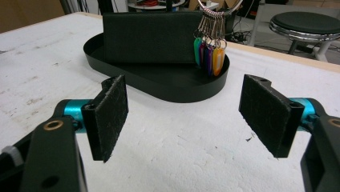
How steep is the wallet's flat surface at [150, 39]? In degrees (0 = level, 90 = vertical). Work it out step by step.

Normal (right, down, forward): x=-0.10, y=0.16, z=-0.98
Up: x=-0.02, y=-0.76, z=-0.65
Result: 59 deg

